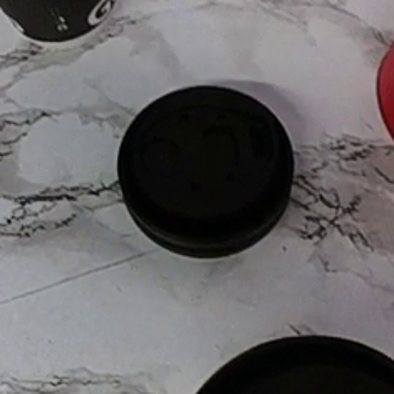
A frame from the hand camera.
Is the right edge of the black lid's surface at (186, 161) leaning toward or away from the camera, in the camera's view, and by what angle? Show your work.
Normal (right, down, forward): x=-0.07, y=-0.39, z=-0.92
Result: 6 deg toward the camera
